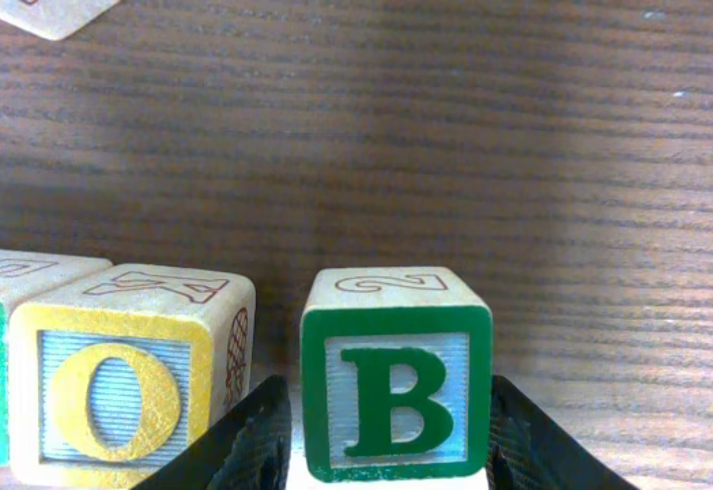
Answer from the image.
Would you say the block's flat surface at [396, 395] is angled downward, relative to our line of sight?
yes
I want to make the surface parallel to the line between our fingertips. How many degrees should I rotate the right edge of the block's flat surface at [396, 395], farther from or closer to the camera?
turn it 3° closer to the camera
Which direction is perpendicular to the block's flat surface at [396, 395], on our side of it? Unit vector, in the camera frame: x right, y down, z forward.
[-0.01, 0.11, -0.99]
